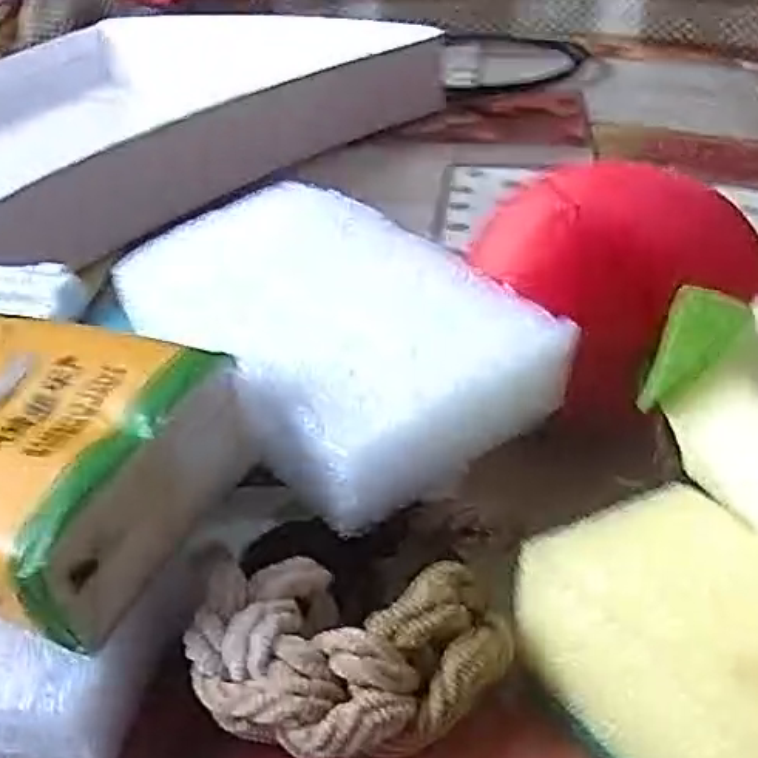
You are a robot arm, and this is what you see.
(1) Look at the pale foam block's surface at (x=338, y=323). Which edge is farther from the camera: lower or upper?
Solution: Upper.
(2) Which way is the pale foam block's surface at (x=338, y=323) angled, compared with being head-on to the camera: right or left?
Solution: Left.
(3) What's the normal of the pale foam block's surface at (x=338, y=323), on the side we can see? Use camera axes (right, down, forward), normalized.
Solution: [-0.12, -0.75, -0.65]
